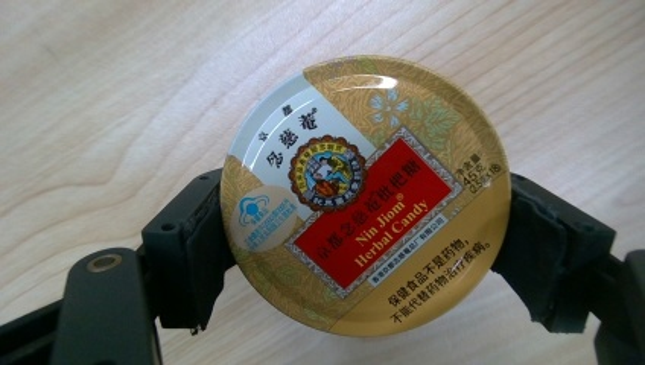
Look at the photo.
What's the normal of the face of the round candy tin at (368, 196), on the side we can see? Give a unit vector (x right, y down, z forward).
[-0.03, 0.16, -0.99]
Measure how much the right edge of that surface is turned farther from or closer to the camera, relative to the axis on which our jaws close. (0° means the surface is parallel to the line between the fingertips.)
2° closer.
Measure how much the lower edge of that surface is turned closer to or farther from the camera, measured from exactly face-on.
12° farther.
